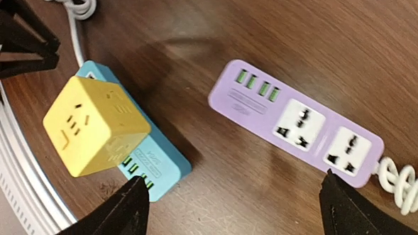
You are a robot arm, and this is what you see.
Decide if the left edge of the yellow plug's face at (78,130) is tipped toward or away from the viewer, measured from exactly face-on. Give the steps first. Normal (right, down, forward): [-0.25, 0.02, -0.97]
Result: away from the viewer
